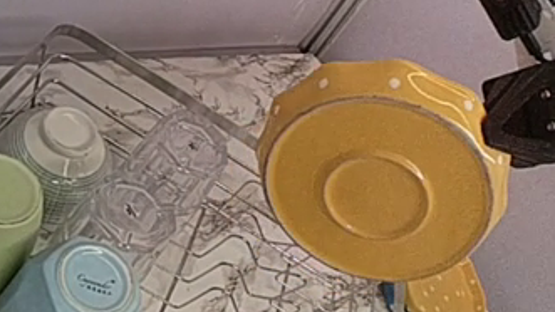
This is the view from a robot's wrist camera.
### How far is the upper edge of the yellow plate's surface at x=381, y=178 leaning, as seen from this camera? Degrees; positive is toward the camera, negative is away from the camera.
36

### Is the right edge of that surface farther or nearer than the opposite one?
Nearer.

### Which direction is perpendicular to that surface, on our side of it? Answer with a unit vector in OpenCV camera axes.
(-0.27, 0.54, -0.79)

